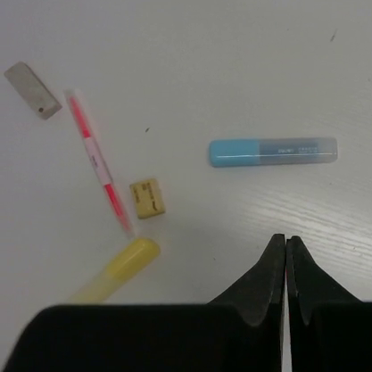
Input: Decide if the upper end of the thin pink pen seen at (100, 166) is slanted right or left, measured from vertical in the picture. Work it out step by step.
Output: Ends: upper (68, 90); lower (130, 236)
Result: Left
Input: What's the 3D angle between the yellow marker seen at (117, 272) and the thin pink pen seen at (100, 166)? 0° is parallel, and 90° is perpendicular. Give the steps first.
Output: Ends: right (153, 240); left (75, 308)
Axis, left to right (right, down, forward): x=0.73, y=-0.66, z=-0.21
Other ends: upper (68, 90); lower (130, 236)
Other axis, lower to upper: x=-0.39, y=-0.89, z=0.23
Result: 75°
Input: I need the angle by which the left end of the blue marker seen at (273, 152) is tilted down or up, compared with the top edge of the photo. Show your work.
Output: Ends: left (209, 154); right (336, 149)
Result: Down by 2°
